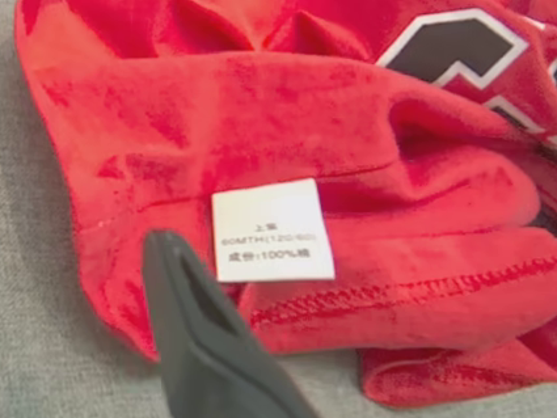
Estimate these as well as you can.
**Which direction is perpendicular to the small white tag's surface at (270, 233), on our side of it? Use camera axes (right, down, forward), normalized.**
[0.03, -0.67, -0.74]

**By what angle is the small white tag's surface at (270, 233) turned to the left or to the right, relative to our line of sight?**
Right by 2°

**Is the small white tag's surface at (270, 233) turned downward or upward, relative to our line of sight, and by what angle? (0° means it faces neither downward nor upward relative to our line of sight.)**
Up by 40°

